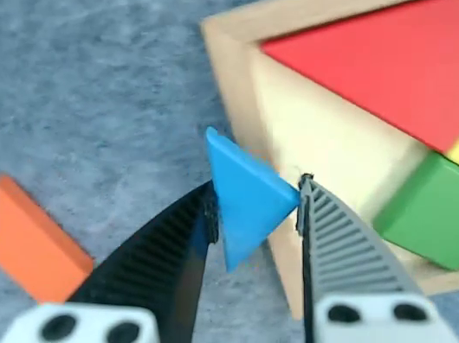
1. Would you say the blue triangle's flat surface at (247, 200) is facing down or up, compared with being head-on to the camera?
down
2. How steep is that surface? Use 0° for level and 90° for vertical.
14 degrees
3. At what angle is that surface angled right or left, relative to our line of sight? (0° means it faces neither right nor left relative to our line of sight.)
17 degrees left
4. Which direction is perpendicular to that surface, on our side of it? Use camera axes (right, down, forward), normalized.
(-0.27, 0.56, -0.78)
